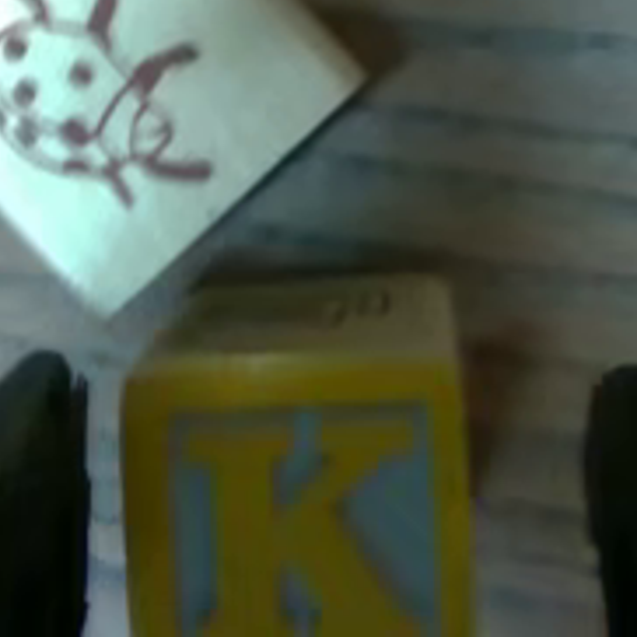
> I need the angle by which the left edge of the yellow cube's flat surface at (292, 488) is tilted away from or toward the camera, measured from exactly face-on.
7 degrees away
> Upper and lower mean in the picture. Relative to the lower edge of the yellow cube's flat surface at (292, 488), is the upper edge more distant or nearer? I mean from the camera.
nearer
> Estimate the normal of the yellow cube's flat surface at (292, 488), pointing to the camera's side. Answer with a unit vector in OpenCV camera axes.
(-0.09, 0.25, -0.96)
